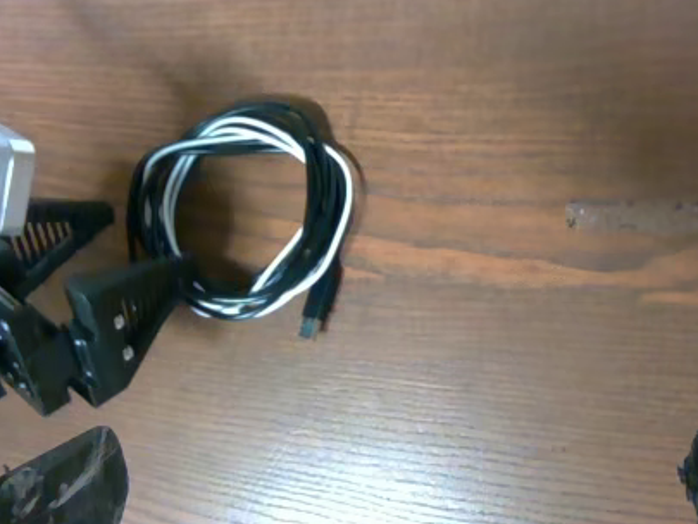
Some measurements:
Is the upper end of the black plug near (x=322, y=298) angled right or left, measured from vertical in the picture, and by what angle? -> 24 degrees right
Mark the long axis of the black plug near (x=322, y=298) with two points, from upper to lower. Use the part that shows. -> (x=340, y=259) and (x=304, y=338)
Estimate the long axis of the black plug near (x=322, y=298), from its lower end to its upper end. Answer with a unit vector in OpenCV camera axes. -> (0.40, -0.91, 0.12)
